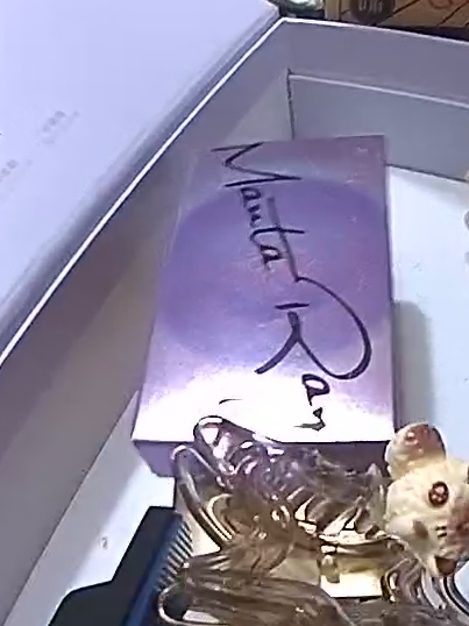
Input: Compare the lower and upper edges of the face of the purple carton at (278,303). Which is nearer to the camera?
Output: lower
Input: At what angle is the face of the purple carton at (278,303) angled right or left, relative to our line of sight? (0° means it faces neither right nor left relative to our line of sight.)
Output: 8° left
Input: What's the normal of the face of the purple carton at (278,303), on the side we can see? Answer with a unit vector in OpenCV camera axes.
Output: (-0.16, -0.62, -0.77)
